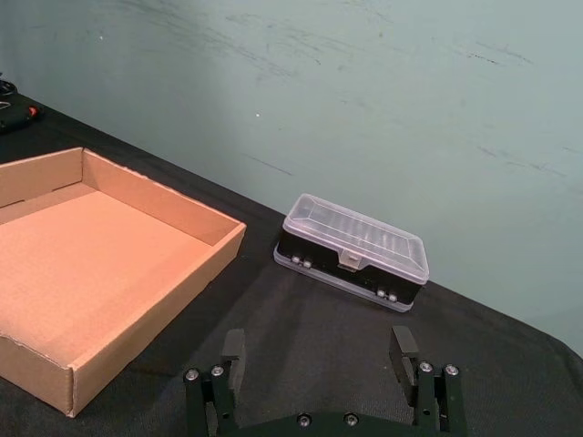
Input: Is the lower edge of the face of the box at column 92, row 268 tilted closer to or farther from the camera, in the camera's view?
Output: closer
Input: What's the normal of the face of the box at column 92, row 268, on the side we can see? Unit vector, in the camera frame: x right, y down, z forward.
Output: [0.31, -0.84, -0.45]
